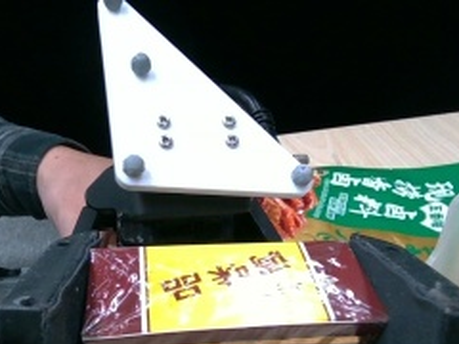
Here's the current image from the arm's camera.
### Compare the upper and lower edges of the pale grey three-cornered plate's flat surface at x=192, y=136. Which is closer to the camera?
Lower

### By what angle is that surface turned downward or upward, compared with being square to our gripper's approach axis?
38 degrees up

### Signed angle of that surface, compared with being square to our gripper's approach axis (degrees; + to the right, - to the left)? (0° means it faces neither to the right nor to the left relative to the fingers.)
5

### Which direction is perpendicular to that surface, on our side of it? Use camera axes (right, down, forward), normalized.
[0.18, -0.46, -0.87]

